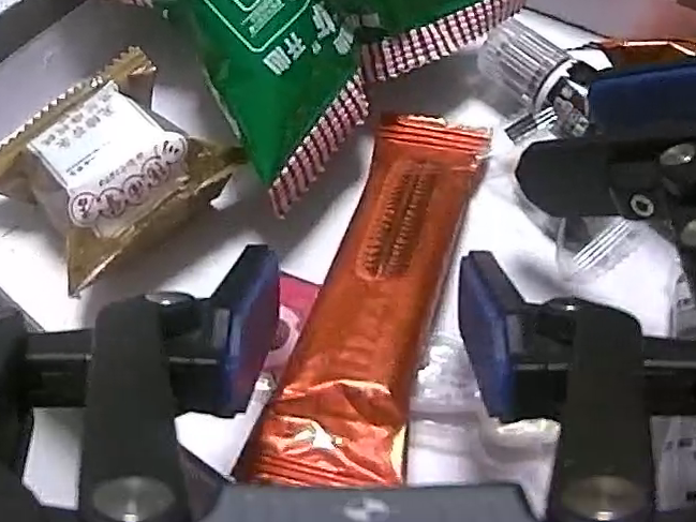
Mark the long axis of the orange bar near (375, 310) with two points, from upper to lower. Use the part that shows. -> (440, 113) and (307, 505)
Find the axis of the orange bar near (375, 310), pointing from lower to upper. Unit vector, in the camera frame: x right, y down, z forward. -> [0.28, -0.72, 0.64]
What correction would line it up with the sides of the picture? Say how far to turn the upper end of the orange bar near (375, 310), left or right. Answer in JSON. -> {"turn": "left", "degrees": 19}
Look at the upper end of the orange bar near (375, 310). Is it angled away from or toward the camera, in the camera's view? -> Away
